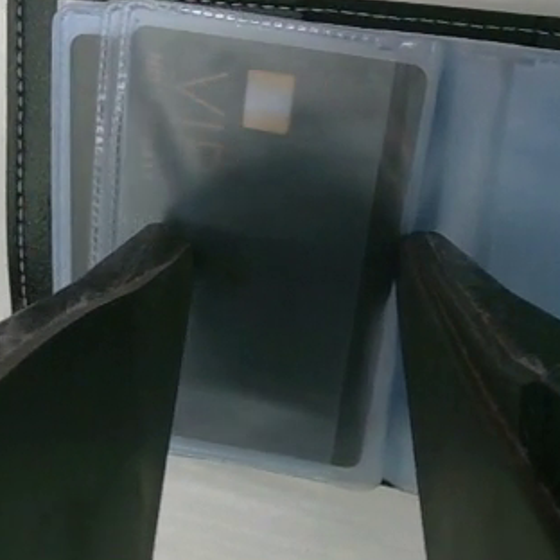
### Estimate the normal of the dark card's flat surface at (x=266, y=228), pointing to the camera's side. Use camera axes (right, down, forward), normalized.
x=-0.16, y=0.40, z=-0.90

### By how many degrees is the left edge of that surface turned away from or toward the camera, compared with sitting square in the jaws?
away by 7 degrees

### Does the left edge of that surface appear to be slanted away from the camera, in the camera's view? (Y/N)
Y

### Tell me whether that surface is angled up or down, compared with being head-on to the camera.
down

